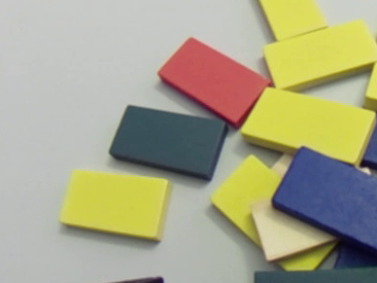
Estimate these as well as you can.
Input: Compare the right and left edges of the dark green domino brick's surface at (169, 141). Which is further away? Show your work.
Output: Normal (right, down, forward): x=-0.29, y=-0.40, z=-0.87
Result: The left edge.
